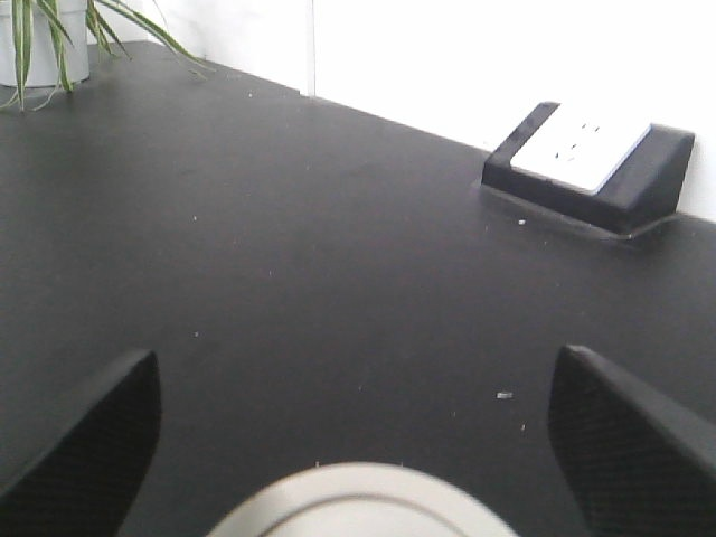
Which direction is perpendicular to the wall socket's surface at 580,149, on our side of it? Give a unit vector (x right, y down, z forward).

x=-0.38, y=-0.61, z=-0.70

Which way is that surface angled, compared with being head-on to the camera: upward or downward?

upward

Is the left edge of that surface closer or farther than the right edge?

farther

